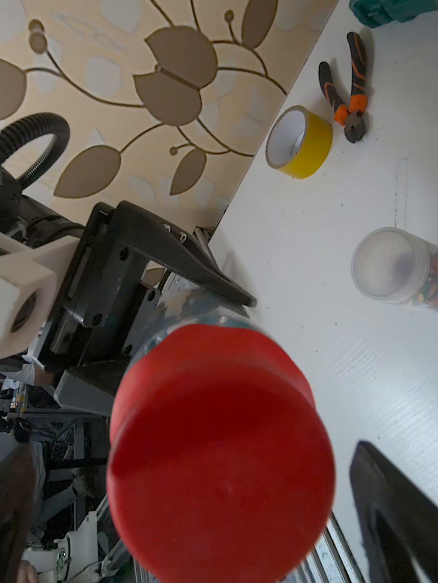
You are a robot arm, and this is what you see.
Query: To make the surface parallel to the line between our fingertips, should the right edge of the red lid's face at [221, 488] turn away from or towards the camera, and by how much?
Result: turn it 1° towards the camera
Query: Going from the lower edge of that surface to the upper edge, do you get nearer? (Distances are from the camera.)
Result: yes
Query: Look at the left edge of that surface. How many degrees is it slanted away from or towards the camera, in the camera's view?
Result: 7° towards
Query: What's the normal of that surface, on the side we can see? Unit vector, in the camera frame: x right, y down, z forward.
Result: (0.11, 0.14, -0.98)
